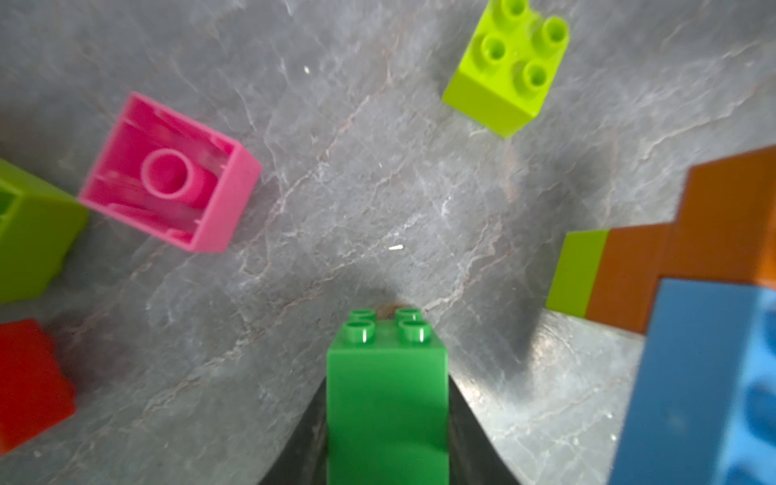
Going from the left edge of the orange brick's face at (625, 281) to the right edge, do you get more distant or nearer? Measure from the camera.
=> nearer
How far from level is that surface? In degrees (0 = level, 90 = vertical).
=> 89 deg
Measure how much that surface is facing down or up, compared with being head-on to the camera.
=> up by 17 deg
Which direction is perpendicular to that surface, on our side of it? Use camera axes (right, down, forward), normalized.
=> (-0.95, -0.28, -0.14)
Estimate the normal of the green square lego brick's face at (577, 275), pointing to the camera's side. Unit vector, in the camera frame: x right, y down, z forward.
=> (-0.95, -0.31, -0.09)
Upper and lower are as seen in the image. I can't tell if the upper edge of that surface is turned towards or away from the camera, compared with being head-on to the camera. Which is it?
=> away from the camera
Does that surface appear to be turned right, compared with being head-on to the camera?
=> no
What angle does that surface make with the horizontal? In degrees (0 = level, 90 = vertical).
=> 89 deg
